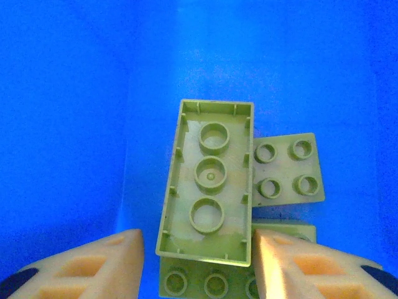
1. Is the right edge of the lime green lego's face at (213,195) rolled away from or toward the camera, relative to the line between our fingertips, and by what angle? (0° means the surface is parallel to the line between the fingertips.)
Toward the camera by 5°
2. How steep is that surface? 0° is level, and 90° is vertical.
12°
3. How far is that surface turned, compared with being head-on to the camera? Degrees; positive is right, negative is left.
-2
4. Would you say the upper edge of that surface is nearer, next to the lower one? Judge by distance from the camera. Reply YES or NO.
NO
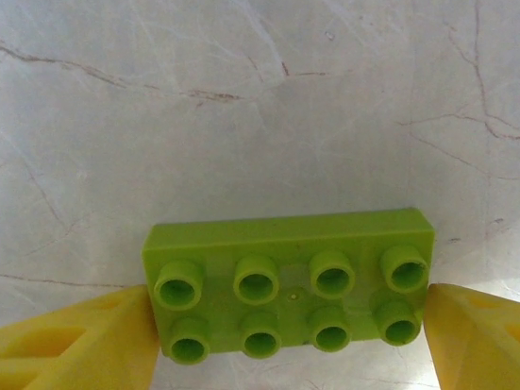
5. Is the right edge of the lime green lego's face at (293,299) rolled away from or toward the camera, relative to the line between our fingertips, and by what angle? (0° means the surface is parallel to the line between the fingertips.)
Away from the camera by 5°
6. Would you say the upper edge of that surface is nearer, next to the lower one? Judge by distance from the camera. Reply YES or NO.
YES
